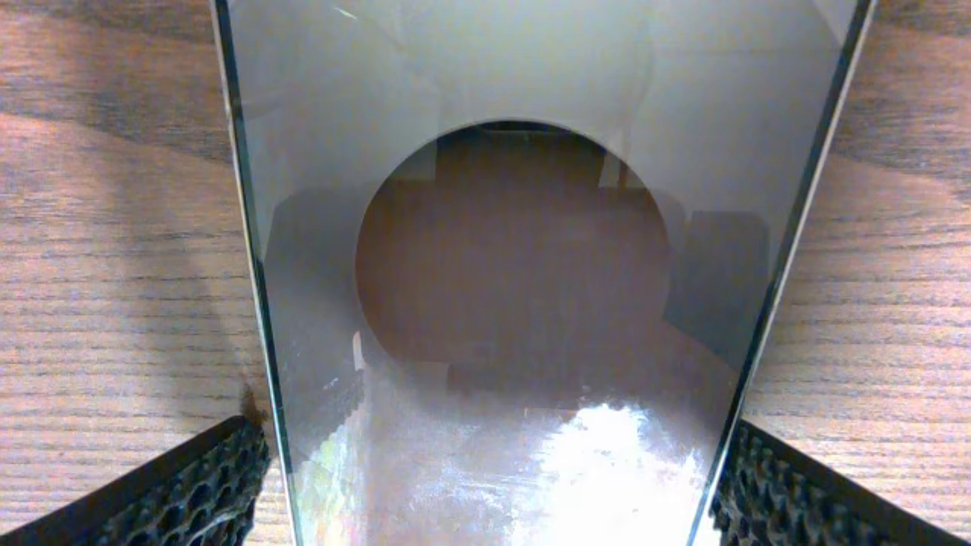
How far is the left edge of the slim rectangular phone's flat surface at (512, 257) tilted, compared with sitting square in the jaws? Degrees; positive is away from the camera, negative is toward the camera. 0
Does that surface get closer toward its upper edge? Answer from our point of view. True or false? True
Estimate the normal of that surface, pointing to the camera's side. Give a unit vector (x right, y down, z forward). x=-0.01, y=0.38, z=-0.92
